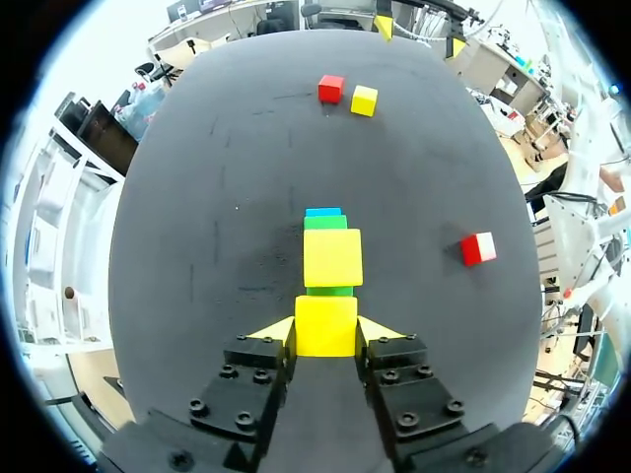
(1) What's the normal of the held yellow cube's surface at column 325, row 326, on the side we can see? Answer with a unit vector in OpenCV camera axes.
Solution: [-0.10, -0.22, -0.97]
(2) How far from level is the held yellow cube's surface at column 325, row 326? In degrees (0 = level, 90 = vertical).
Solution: 5°
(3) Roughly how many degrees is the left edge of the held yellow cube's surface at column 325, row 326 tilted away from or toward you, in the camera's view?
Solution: 3° away from me
